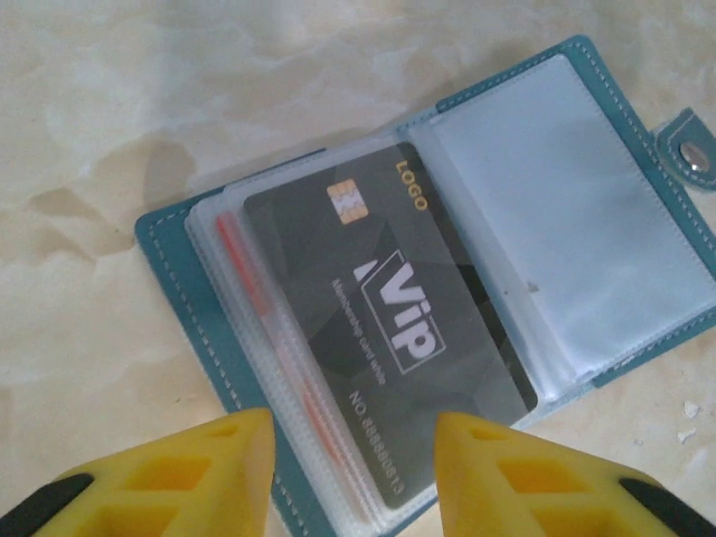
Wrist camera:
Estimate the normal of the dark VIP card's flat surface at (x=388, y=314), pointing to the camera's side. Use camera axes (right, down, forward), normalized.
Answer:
[0.32, -0.19, -0.93]
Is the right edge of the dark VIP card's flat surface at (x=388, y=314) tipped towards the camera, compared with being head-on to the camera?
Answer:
no
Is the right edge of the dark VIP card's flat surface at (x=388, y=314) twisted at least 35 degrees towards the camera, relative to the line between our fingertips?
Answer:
no
